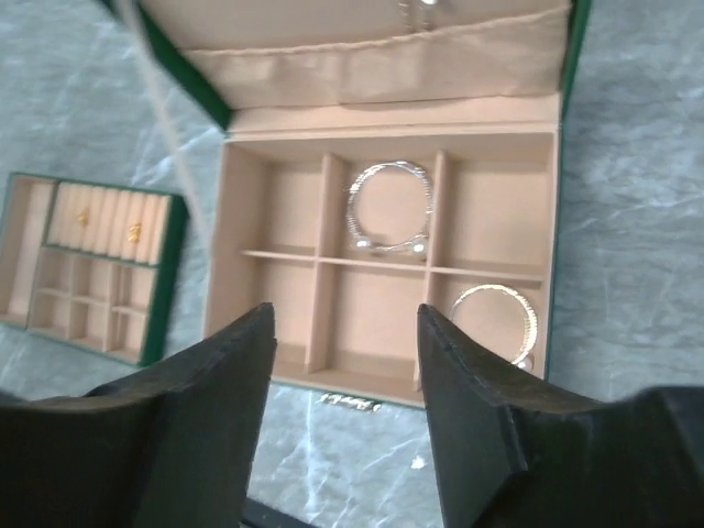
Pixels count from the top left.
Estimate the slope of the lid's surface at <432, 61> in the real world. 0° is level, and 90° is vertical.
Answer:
73°
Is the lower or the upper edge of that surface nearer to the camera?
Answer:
Upper
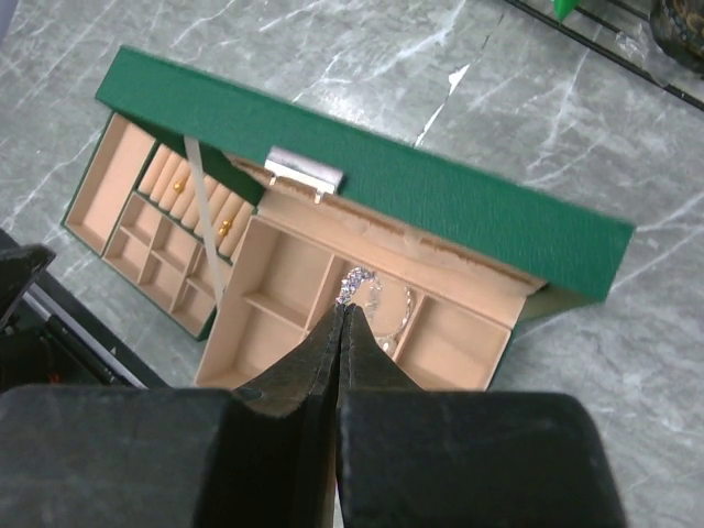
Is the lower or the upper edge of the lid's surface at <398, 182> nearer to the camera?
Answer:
Lower
